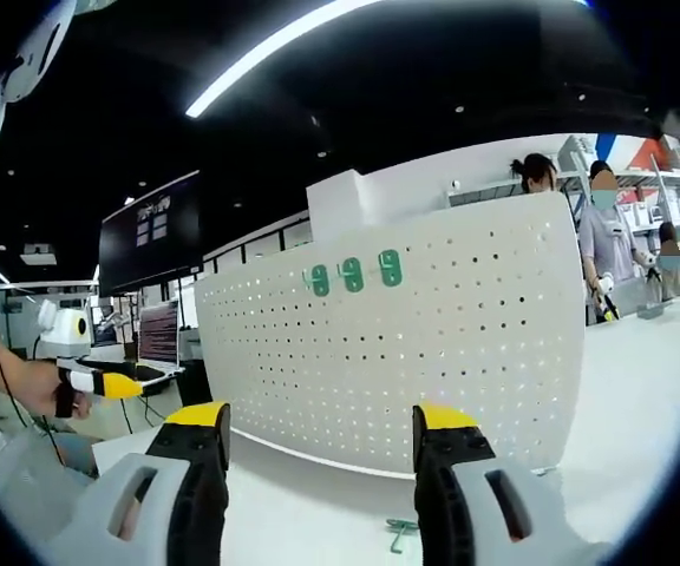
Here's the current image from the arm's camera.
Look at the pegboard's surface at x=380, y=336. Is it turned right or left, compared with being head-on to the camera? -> left
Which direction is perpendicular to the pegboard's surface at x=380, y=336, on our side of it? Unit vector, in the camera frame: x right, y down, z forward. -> (-0.47, 0.02, -0.88)
